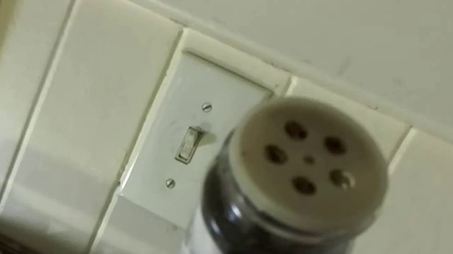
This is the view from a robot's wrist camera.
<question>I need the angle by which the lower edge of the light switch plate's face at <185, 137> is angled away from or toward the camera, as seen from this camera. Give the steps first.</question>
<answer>Normal (right, down, forward): [-0.07, -0.03, -1.00]
Result: 0°.</answer>
